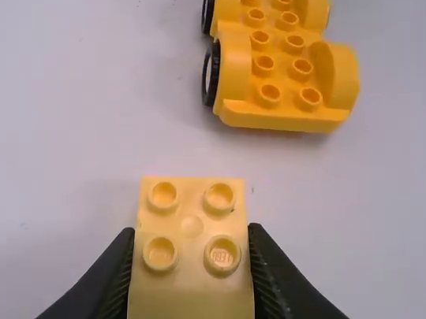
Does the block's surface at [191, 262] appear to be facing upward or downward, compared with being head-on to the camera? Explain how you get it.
Normal (right, down, forward): [0.08, -0.47, -0.88]
Result: up

